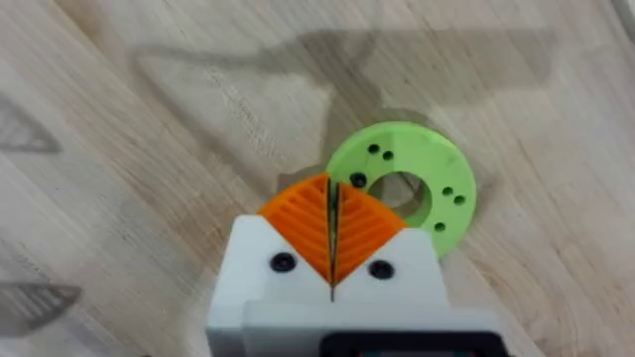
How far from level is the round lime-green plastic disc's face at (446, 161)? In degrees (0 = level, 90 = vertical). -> 7 deg.
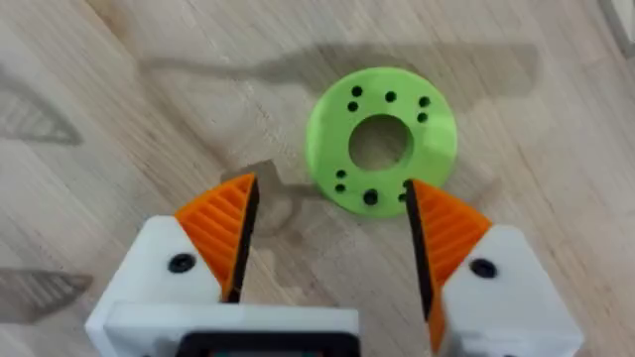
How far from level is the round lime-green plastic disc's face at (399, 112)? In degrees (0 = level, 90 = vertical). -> 1 deg.
